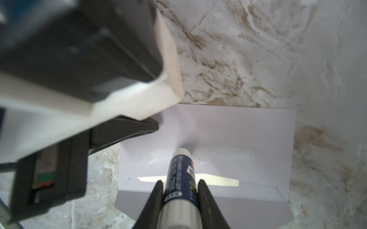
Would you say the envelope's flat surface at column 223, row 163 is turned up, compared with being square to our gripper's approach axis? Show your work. Normal (right, down, forward): x=0.00, y=0.07, z=-1.00
Fingers: x=-0.03, y=-0.46, z=0.89
Result: yes
